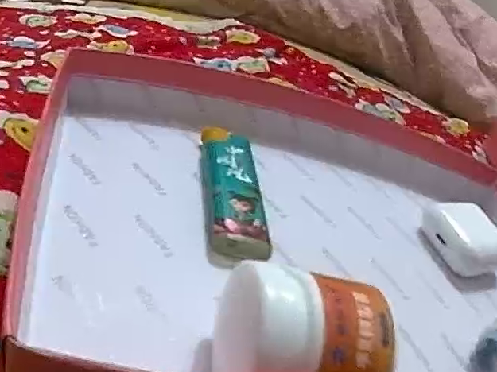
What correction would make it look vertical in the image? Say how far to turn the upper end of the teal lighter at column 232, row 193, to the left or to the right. turn it to the right by 8°
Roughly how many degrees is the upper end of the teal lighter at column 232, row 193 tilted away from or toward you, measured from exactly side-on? away from me by 53°
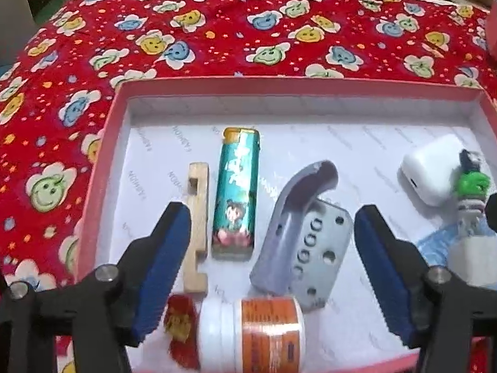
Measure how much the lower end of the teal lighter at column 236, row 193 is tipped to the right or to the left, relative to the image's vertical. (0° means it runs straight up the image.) to the left by 5°
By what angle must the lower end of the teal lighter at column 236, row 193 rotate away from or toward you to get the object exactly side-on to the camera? turn it away from me by 26°
